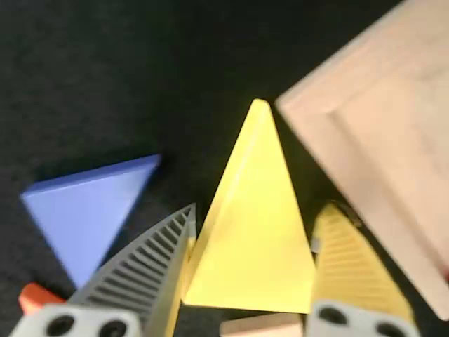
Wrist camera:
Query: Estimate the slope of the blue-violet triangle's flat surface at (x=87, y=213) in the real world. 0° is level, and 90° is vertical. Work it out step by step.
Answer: Normal (right, down, forward): (-0.01, 0.40, -0.92)
Up: (0.00, 0.41, -0.91)
Result: 1 deg
